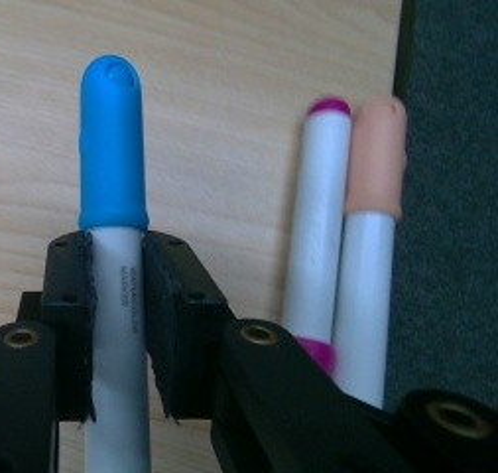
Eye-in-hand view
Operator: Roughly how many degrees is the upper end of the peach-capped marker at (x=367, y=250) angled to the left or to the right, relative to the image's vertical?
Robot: 5 deg to the right.
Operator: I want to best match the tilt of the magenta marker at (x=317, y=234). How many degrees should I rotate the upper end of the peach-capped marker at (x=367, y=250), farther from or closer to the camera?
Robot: 0 deg.
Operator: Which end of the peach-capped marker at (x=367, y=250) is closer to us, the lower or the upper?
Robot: The lower end.
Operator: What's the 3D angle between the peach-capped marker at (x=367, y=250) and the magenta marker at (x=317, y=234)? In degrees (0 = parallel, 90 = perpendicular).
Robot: 1 deg.
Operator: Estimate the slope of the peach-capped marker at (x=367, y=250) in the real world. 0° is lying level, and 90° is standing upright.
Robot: 0 deg.
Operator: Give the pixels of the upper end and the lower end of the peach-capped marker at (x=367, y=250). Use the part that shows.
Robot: (x=379, y=97) and (x=354, y=401)
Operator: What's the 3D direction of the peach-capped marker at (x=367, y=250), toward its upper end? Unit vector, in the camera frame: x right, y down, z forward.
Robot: (0.14, -0.94, 0.32)
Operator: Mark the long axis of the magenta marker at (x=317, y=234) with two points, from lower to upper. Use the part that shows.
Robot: (x=303, y=368) and (x=329, y=97)
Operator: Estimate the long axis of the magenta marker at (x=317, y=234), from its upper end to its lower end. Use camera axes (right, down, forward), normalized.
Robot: (-0.12, 0.93, -0.33)
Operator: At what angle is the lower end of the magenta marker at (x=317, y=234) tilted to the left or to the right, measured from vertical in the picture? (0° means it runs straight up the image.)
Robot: 5 deg to the left.
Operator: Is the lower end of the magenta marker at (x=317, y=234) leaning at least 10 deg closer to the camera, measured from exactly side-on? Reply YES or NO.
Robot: YES
